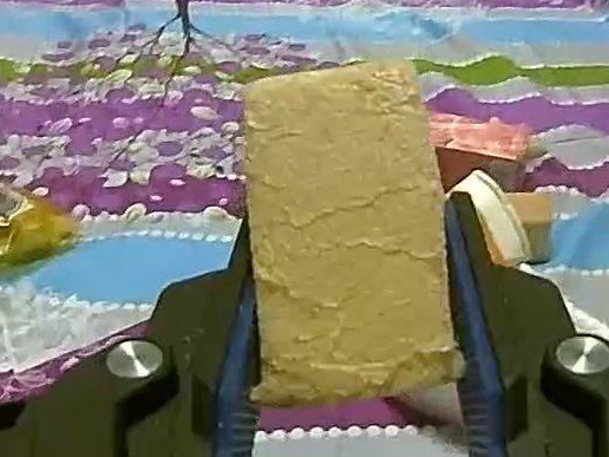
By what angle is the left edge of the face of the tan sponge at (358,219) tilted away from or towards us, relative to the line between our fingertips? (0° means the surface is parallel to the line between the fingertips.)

7 deg towards

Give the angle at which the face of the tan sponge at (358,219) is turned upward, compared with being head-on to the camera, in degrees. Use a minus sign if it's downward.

24

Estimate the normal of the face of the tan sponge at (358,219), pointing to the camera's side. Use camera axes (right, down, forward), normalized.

(0.07, -0.39, -0.92)

